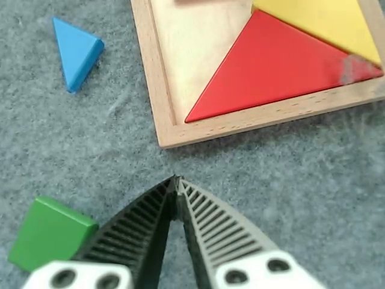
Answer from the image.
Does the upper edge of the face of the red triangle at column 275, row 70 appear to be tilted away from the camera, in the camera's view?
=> yes
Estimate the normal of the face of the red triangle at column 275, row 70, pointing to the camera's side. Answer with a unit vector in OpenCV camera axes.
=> x=-0.16, y=-0.15, z=-0.98
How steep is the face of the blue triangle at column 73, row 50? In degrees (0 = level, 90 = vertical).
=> 2 degrees
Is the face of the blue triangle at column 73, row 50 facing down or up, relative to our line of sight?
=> up
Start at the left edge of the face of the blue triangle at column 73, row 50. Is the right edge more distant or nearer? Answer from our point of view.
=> nearer
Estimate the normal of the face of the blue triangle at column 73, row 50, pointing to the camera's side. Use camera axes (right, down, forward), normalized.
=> x=-0.12, y=-0.15, z=-0.98
